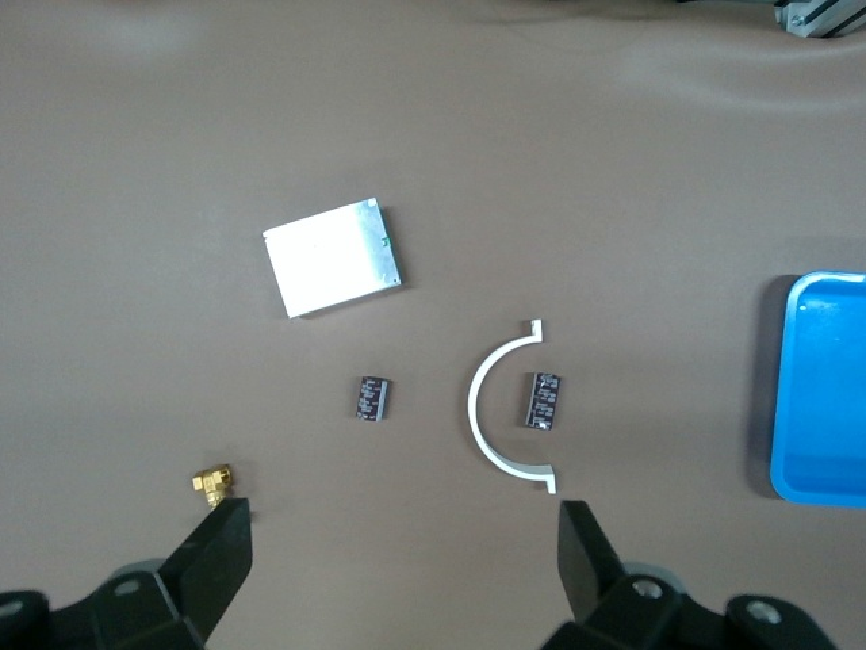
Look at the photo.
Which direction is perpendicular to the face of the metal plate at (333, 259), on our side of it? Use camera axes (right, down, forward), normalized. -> [-0.01, 0.05, -1.00]
